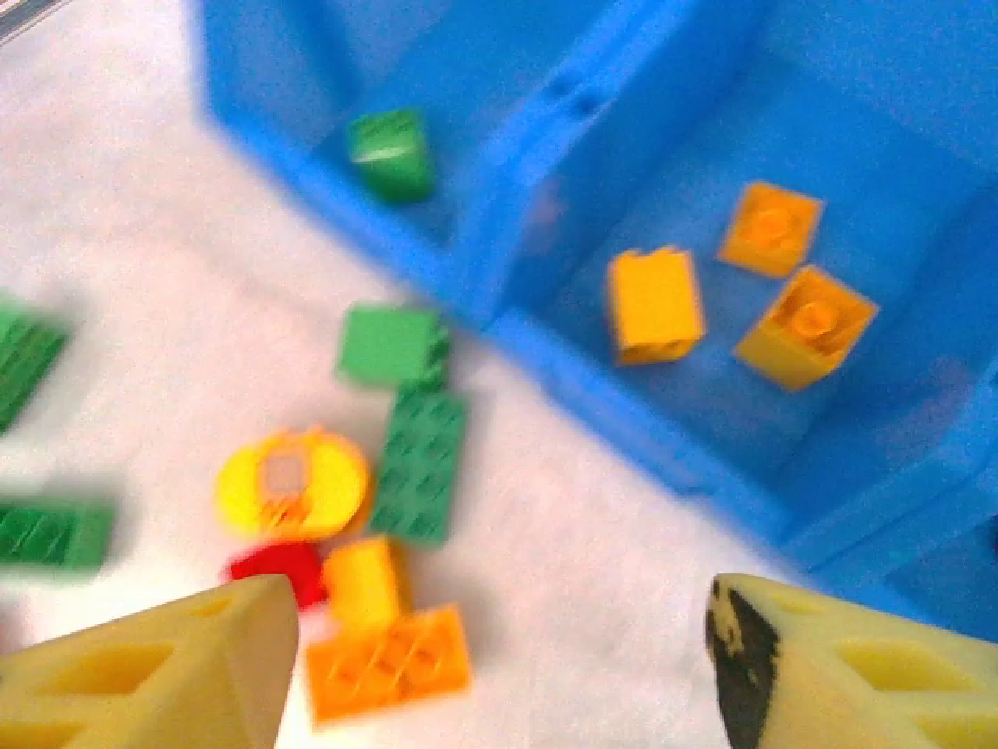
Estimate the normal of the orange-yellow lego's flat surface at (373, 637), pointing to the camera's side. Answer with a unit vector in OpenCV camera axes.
[-0.03, -0.24, -0.97]
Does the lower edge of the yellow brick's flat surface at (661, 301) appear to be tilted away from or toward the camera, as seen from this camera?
Toward
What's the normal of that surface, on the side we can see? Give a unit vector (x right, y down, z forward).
[-0.04, -0.28, -0.96]
